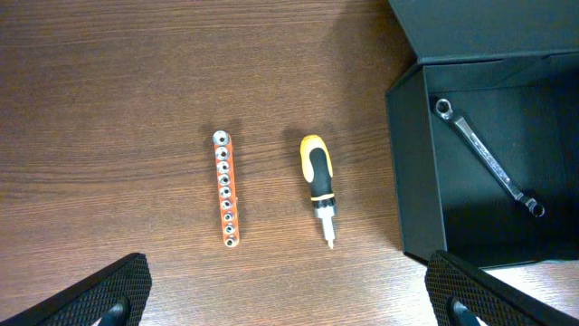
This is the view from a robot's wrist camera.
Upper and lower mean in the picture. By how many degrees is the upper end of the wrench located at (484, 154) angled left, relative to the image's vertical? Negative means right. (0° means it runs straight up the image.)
39
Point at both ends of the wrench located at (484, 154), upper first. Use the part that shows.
(439, 99) and (536, 218)
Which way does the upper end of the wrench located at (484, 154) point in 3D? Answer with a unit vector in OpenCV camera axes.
(-0.62, -0.78, 0.03)
